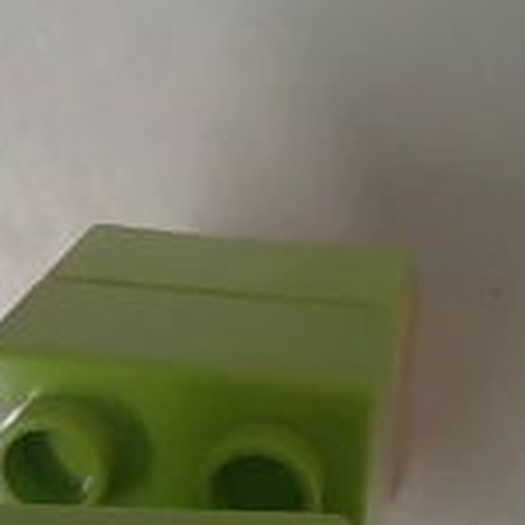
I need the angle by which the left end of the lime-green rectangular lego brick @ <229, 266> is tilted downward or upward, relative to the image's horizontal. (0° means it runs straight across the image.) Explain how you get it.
Ends: left <53, 247>; right <409, 285>
Result: 6 deg up

